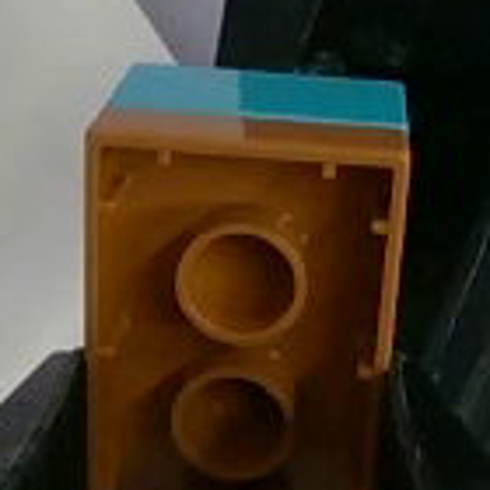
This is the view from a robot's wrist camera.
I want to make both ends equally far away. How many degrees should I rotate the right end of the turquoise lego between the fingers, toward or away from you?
turn it away from me by 7 degrees
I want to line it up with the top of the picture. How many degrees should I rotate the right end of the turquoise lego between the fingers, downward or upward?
turn it upward by 4 degrees
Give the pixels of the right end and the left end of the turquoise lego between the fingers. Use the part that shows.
409,106 and 111,84
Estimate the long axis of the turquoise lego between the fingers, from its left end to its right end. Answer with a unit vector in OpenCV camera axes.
(0.99, 0.08, -0.12)
